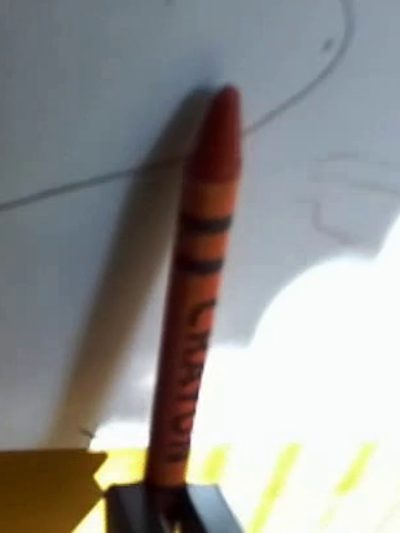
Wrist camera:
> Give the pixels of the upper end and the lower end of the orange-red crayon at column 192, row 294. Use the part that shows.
column 226, row 86 and column 160, row 487
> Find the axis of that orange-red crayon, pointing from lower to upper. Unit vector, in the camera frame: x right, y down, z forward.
[0.12, -0.82, -0.56]
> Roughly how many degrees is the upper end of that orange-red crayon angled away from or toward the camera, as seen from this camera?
toward the camera by 37 degrees
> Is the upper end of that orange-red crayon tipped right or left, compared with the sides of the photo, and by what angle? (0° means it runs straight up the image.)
right by 9 degrees
